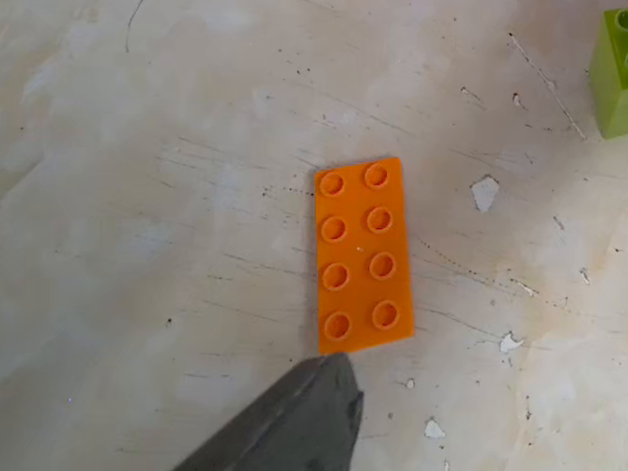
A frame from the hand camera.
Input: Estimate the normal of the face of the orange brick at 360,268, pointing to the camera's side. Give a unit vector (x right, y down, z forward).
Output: x=-0.26, y=-0.21, z=-0.94
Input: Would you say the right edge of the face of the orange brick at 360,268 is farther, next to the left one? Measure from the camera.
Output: No.
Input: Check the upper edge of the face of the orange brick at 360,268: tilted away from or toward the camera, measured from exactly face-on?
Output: Away.
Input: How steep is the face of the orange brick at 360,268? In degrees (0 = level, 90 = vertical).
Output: 1°.
